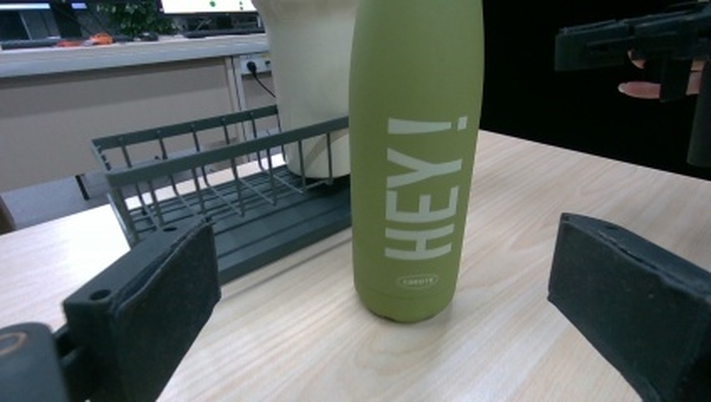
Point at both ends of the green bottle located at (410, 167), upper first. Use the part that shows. (423, 0) and (399, 321)
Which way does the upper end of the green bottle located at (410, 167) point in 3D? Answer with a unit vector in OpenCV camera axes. [0.00, -0.89, -0.46]
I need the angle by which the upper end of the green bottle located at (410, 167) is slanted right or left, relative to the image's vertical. 4° right
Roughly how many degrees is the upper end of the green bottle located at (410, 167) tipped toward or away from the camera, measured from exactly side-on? 26° toward
